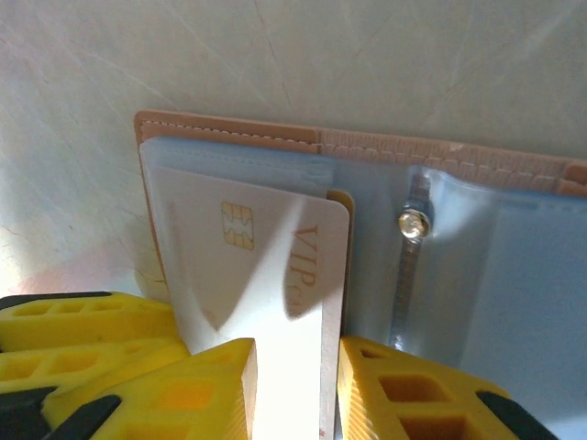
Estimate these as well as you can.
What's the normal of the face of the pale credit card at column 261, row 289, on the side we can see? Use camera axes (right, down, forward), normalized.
[-0.48, 0.37, -0.80]
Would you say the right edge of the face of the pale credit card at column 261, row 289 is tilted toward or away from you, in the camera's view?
toward
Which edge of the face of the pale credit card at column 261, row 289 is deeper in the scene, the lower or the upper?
lower
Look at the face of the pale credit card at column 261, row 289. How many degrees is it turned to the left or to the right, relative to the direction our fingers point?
left by 29 degrees
